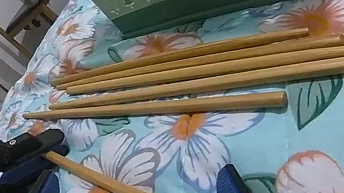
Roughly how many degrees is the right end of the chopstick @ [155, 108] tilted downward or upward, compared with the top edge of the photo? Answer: Upward by 4 degrees.
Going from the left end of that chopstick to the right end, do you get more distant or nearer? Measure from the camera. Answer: Nearer.
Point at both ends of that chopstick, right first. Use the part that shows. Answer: [286, 98] and [23, 116]
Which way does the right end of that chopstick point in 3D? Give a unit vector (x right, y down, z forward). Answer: [0.81, -0.08, -0.58]
